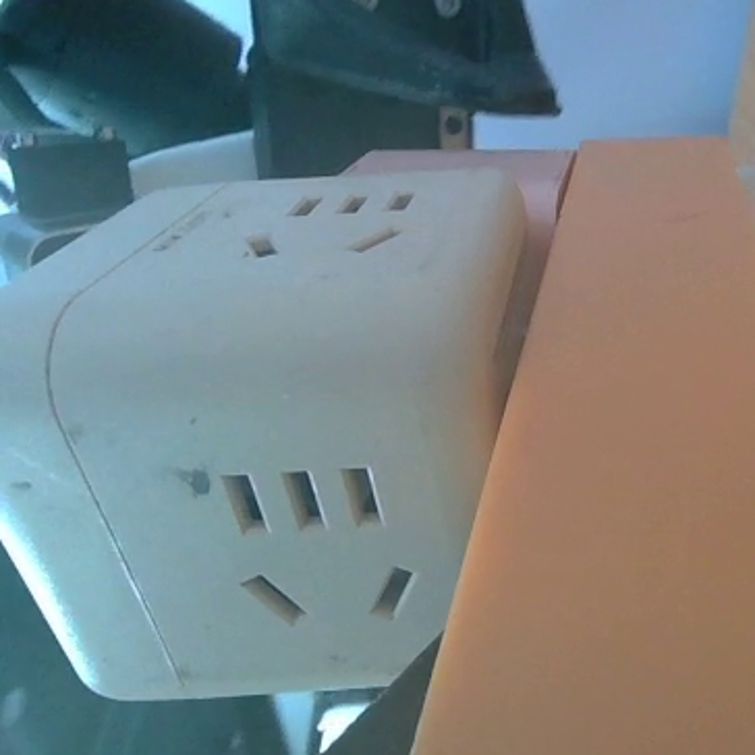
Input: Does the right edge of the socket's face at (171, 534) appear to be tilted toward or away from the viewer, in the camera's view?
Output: toward
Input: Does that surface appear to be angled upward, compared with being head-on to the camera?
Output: nope
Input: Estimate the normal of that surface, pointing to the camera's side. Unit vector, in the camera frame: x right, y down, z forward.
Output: x=-0.21, y=0.48, z=-0.85
